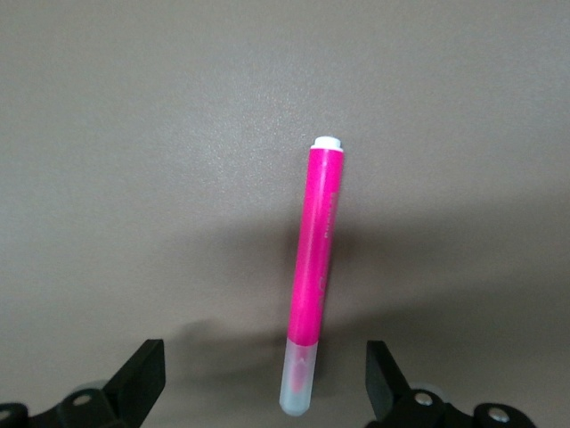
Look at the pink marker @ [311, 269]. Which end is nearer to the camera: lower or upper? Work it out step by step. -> Ends: lower [293, 415]; upper [327, 136]
Axis, upper to lower (right, down, forward): [-0.11, 0.99, 0.12]
Result: the upper end
